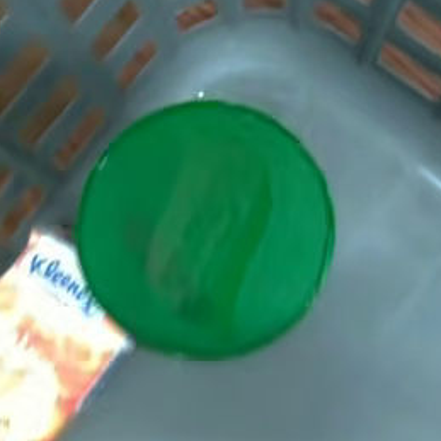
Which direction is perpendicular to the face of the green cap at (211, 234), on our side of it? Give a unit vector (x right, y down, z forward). x=-0.12, y=-0.08, z=-0.99
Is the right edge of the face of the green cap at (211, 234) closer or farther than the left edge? closer
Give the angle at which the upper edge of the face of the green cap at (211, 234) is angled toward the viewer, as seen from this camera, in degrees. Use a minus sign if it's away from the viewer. -3
